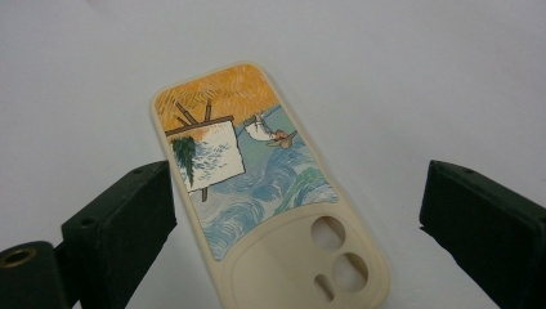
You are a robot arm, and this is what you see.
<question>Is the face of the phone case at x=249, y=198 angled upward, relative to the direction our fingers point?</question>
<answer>Yep.</answer>
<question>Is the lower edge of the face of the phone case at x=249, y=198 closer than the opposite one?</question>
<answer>Yep.</answer>
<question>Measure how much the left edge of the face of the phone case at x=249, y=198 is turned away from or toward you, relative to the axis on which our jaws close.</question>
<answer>Toward by 1°.</answer>
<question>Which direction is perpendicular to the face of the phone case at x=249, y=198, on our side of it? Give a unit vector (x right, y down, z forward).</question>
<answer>x=0.03, y=-0.44, z=-0.90</answer>
